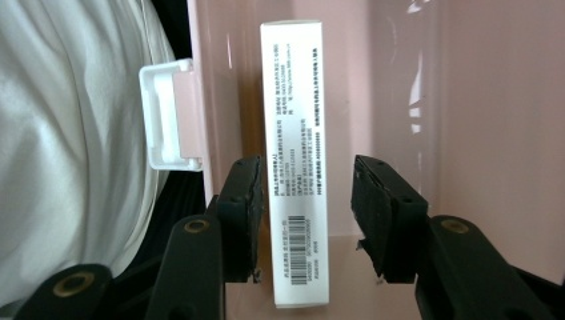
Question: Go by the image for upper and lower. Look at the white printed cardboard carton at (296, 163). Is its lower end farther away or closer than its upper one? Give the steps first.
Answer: Ends: lower (298, 308); upper (294, 21)
Axis, upper to lower (right, down, forward): (0.02, 0.99, 0.13)
Result: Farther away

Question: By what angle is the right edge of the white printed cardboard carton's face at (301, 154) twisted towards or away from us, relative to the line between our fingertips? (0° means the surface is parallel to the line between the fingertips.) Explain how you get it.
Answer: Normal (right, down, forward): (-0.01, 0.12, -0.99)
Line between the fingertips: (1.00, 0.01, 0.01)
Result: 1 degree towards

